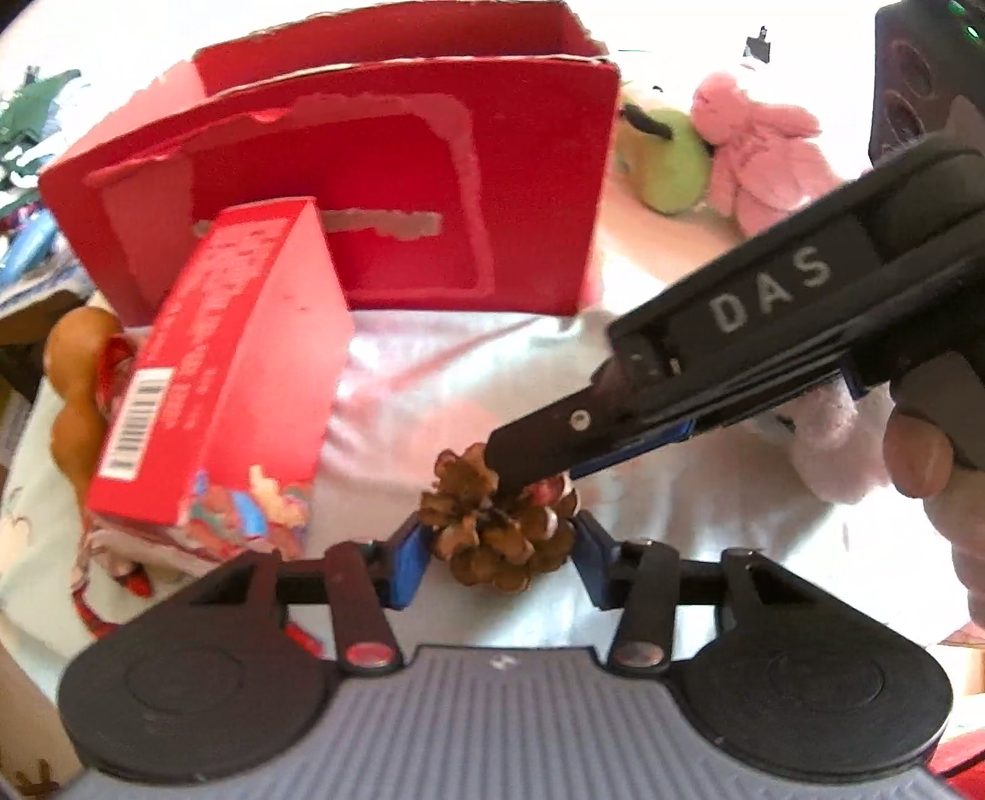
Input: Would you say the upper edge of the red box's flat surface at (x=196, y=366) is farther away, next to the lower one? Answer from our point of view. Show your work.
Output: Normal (right, down, forward): (0.01, -0.53, -0.85)
Result: yes
